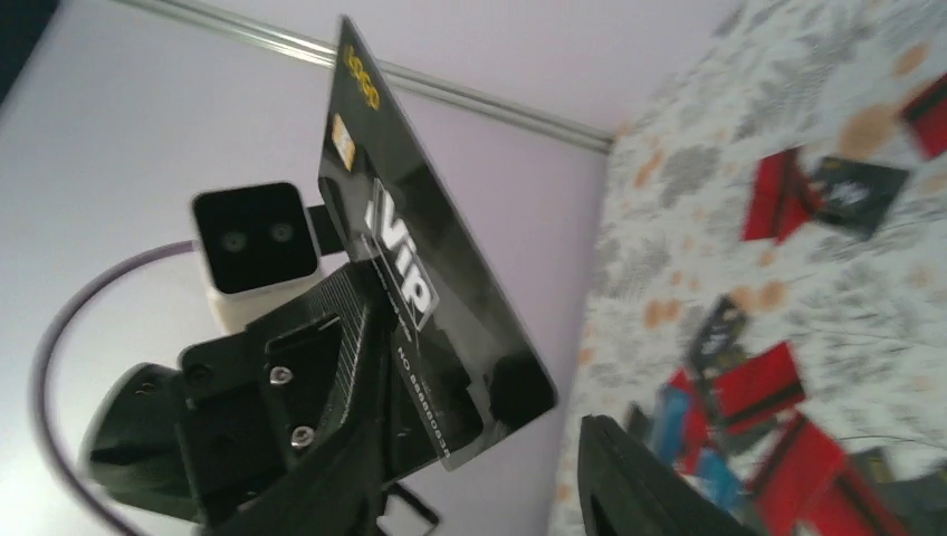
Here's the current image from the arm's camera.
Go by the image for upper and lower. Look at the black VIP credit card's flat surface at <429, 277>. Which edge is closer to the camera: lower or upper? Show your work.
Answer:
Normal (right, down, forward): (-0.82, 0.23, -0.53)
Result: The upper edge
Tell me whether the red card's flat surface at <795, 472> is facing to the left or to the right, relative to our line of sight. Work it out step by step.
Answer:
Normal (right, down, forward): (-0.96, -0.26, -0.15)
Result: To the left
